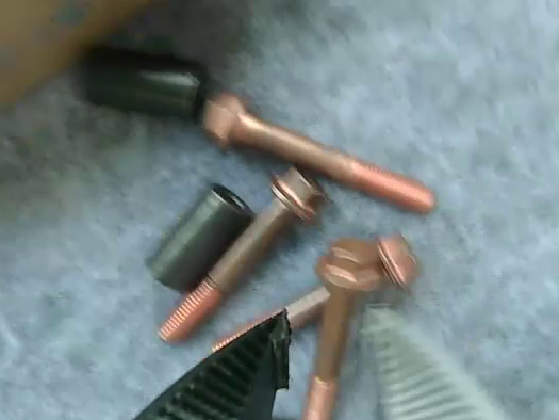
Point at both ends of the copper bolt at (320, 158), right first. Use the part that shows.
(434, 204) and (203, 110)
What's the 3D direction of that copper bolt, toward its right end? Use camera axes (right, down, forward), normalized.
[0.93, 0.36, 0.02]
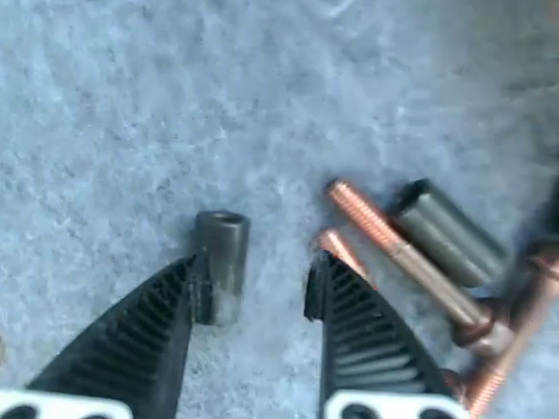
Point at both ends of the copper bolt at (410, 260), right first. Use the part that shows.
(503, 349) and (332, 184)
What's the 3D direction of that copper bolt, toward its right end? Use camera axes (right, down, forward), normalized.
[0.72, 0.69, 0.10]
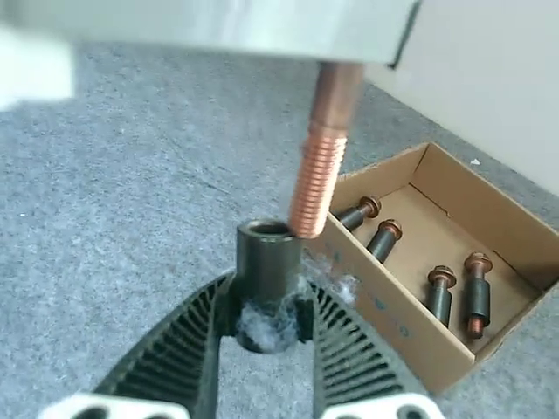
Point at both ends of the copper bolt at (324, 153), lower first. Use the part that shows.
(304, 238) and (345, 61)
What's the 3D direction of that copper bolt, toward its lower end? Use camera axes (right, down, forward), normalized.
[-0.17, 0.90, 0.40]
